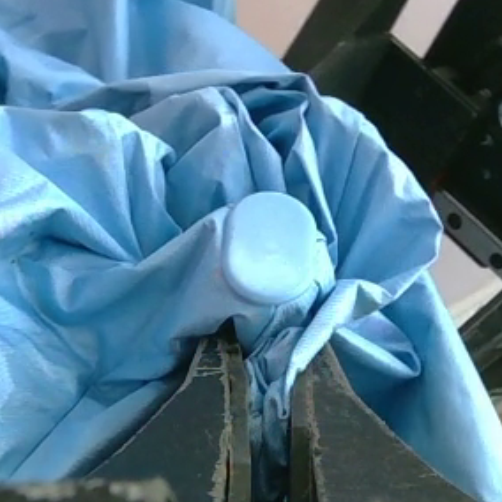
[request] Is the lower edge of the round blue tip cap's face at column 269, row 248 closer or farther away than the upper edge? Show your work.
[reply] Normal (right, down, forward): x=0.12, y=-0.47, z=-0.87
Result: Closer
